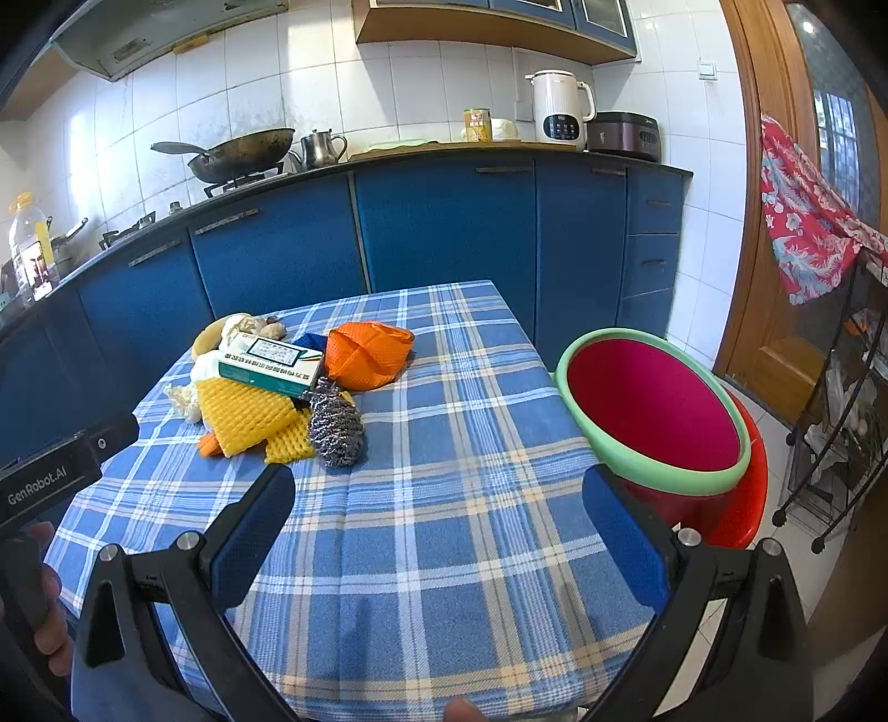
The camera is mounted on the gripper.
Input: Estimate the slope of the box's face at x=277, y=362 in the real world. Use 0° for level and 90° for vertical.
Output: 25 degrees
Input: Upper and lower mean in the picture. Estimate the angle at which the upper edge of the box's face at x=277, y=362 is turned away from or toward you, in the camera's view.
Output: 51 degrees away from me
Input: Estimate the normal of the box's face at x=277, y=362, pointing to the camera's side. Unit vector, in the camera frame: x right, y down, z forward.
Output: [0.34, -0.78, -0.52]
